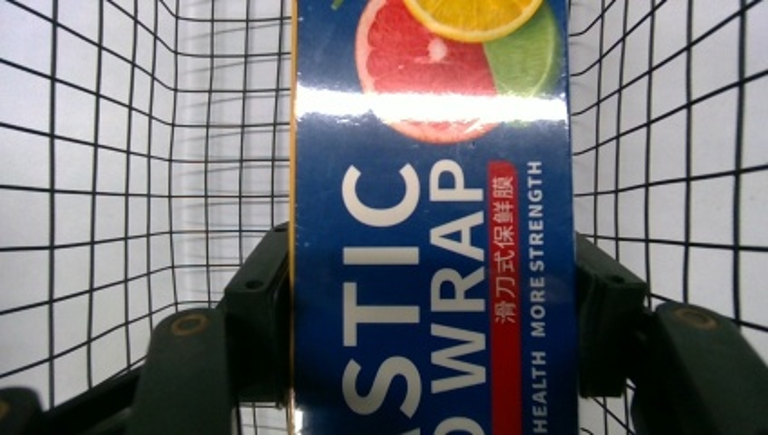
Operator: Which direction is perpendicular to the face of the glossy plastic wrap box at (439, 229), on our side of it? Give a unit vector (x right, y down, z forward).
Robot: [-0.04, -0.06, -1.00]
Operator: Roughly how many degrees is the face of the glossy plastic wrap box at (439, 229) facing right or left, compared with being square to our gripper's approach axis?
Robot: Left by 3 degrees.
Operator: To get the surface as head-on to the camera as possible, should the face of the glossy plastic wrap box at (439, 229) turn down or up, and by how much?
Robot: Turn it down by 2 degrees.
